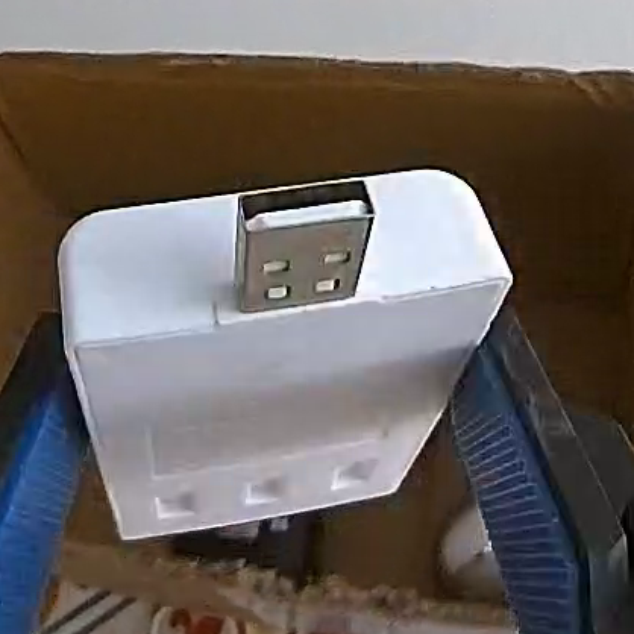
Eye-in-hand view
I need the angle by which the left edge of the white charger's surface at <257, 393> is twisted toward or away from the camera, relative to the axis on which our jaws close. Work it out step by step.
Normal (right, down, forward): (0.21, 0.83, -0.51)
Line between the fingertips: (1.00, 0.00, 0.05)
Result: 10° toward the camera

